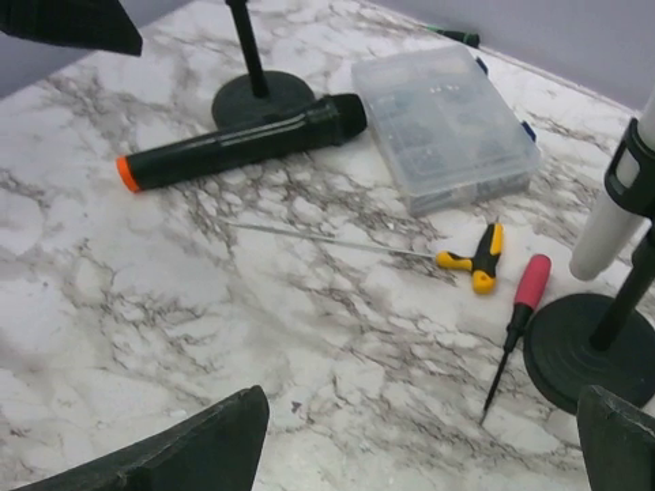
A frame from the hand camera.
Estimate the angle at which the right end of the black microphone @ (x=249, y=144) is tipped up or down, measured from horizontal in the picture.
Up by 15°.
